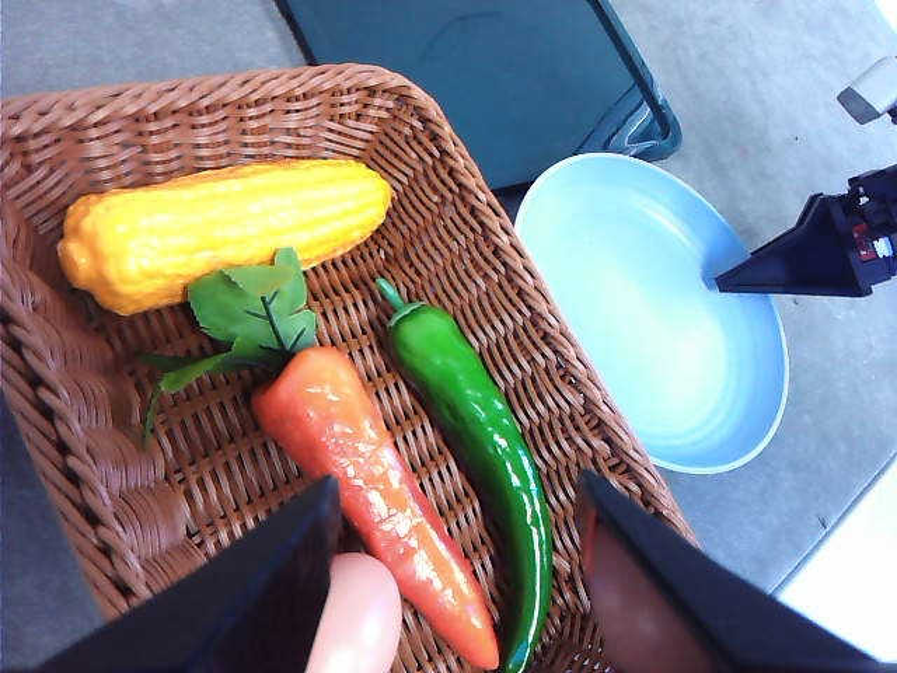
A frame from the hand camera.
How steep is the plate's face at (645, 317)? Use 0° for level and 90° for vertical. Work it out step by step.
Normal (right, down, forward): [0.39, -0.37, -0.85]
Up: [0.42, -0.37, -0.83]
Result: 2 degrees
